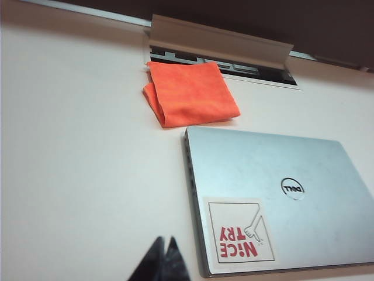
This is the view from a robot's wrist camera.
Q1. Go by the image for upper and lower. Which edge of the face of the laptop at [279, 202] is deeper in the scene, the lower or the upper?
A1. The upper edge

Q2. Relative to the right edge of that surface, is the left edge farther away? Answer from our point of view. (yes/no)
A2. No

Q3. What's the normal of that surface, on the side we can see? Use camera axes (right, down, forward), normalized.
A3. [0.27, -0.63, -0.73]

